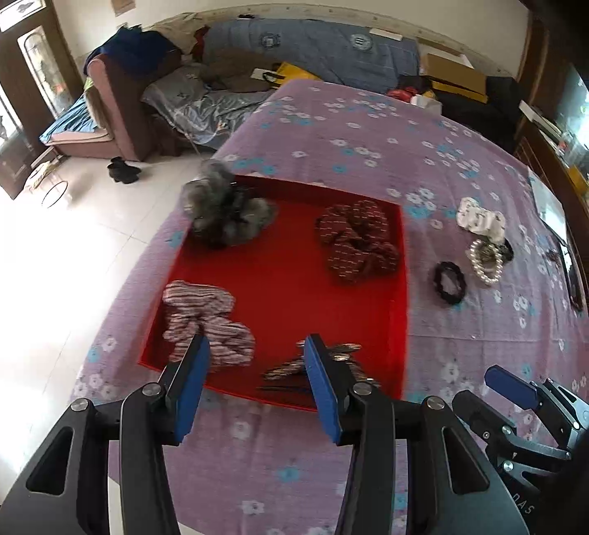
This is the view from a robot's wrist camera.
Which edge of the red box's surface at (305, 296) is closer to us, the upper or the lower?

lower

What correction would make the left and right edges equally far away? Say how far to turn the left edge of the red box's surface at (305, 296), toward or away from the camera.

turn it away from the camera by 7°

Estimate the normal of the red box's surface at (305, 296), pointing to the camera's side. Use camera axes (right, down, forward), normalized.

(0.07, -0.46, -0.88)

